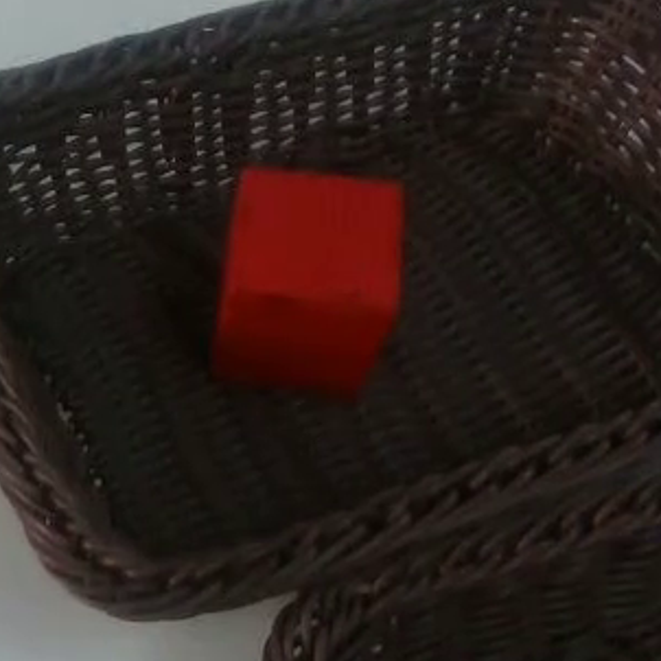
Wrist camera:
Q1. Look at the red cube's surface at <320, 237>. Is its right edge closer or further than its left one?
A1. Further

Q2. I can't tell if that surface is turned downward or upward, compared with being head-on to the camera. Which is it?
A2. Up

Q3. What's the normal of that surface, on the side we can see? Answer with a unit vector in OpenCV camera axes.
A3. x=0.21, y=-0.54, z=-0.82

